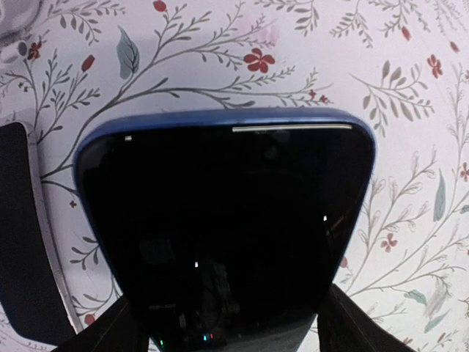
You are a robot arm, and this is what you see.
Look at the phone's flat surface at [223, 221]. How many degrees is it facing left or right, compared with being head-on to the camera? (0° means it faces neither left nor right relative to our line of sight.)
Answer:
right by 5 deg
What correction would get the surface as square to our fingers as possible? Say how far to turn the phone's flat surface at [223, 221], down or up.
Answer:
turn it up by 2 deg
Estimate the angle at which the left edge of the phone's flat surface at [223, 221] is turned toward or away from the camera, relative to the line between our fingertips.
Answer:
toward by 6 deg
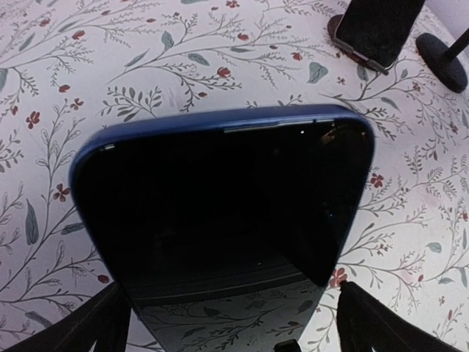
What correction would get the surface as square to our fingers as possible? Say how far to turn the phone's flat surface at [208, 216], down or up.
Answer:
turn it up by 4 deg
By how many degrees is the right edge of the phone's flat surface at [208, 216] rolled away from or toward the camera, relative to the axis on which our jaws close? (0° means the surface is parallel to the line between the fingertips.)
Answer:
away by 13 deg
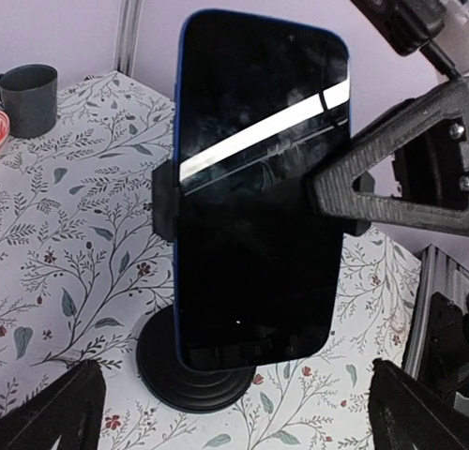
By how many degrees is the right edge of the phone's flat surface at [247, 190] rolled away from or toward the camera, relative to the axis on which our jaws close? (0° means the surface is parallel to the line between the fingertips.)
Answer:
away by 14 deg
